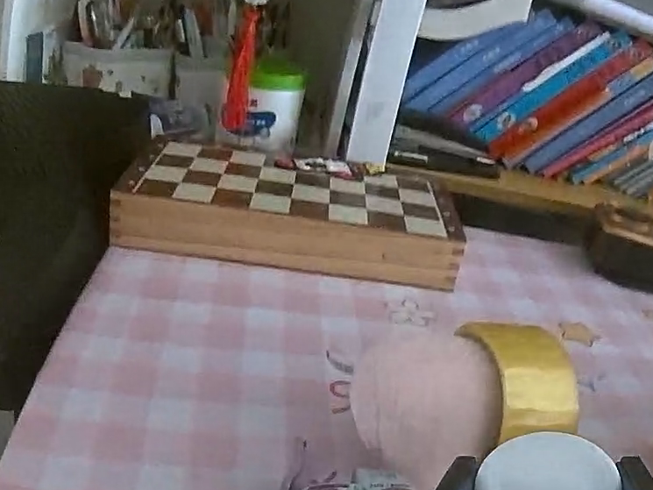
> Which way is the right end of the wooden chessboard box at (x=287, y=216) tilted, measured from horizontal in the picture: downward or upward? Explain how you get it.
Ends: right (x=464, y=245); left (x=112, y=190)
Result: Down
